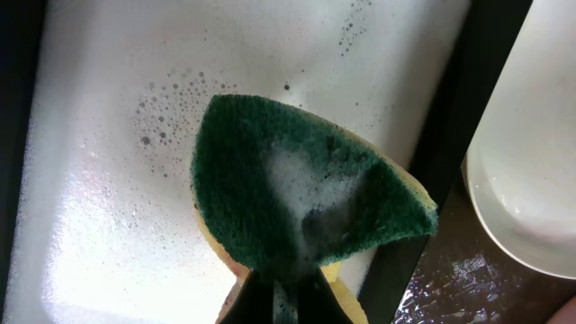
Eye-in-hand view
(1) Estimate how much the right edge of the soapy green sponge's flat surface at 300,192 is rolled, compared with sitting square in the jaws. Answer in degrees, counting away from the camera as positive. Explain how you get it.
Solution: Normal (right, down, forward): x=0.04, y=-0.10, z=-0.99
Line between the fingertips: x=1.00, y=0.01, z=0.00
Result: 2
